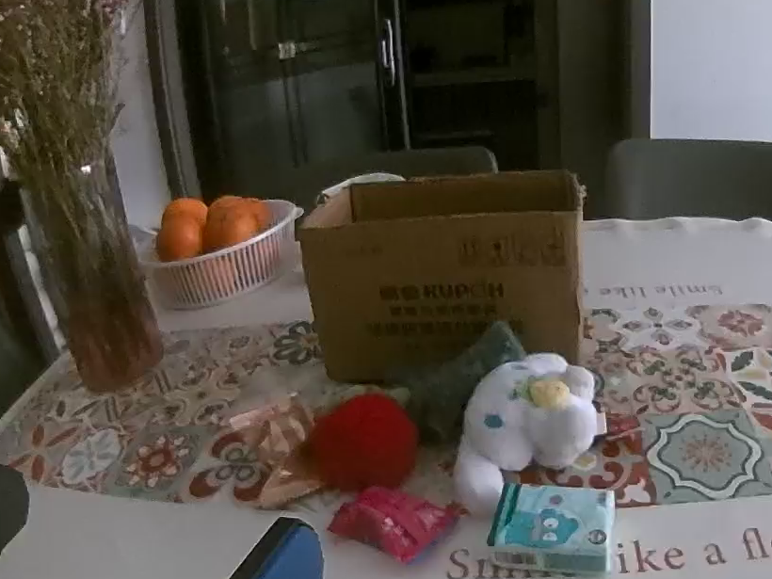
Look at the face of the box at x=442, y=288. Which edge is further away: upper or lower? Lower
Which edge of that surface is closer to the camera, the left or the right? Right
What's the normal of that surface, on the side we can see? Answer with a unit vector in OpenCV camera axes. [-0.25, 0.42, -0.87]
